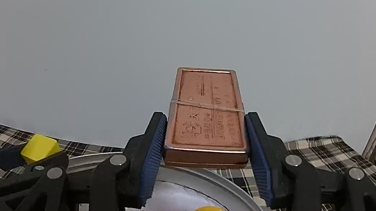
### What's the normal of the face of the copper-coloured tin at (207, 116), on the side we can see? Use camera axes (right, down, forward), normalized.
x=0.00, y=-0.72, z=-0.69

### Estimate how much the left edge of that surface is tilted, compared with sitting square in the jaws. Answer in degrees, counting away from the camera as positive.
-2

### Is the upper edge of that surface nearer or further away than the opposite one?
Further away

